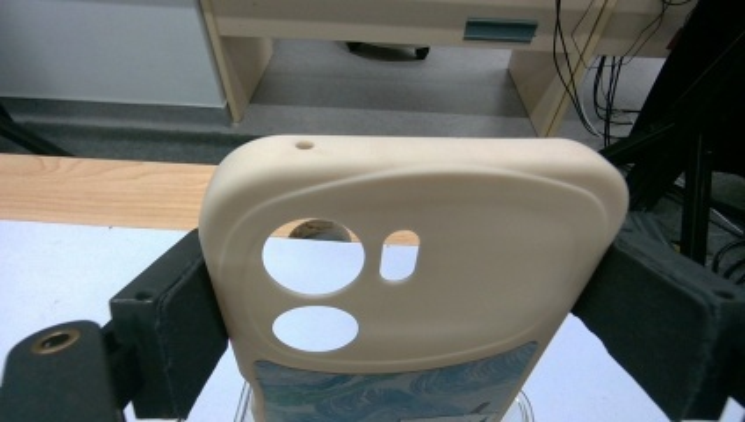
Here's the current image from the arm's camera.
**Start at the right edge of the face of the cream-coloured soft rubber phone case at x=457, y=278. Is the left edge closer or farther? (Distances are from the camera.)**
closer

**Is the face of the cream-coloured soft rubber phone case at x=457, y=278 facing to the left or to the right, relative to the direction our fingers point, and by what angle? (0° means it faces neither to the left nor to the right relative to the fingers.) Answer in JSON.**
{"direction": "right", "degrees": 5}

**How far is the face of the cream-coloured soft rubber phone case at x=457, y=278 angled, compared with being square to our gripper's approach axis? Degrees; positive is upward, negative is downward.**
-13

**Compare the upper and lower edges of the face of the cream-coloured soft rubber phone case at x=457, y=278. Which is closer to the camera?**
upper

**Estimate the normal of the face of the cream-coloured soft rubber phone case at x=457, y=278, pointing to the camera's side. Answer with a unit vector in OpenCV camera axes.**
(0.09, 0.51, -0.86)

